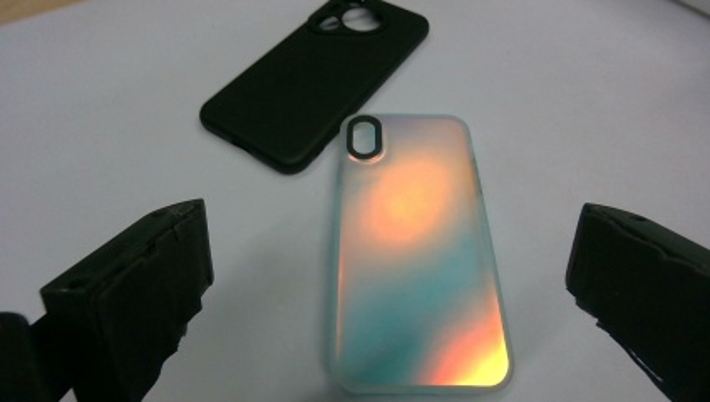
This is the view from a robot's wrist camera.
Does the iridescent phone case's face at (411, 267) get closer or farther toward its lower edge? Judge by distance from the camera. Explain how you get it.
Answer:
Normal (right, down, forward): x=-0.03, y=-0.49, z=-0.87
Result: Closer.
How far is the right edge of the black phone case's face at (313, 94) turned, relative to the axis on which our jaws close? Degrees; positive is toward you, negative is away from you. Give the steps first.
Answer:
Normal (right, down, forward): x=0.02, y=-0.50, z=-0.86
Line between the fingertips: x=1.00, y=0.00, z=0.00
Result: -1
